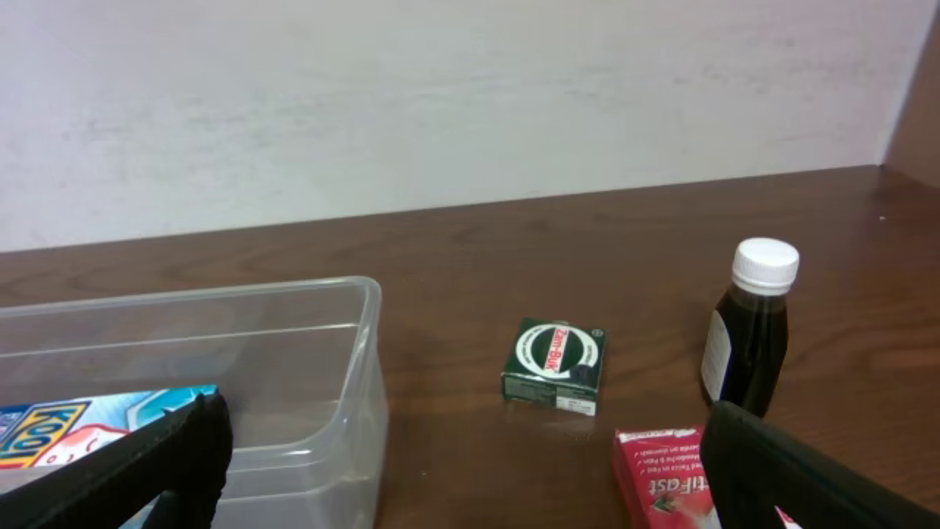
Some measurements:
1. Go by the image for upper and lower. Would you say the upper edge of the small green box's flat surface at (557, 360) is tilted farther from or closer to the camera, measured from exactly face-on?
farther
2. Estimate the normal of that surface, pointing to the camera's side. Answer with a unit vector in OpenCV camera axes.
[-0.08, -0.81, -0.58]
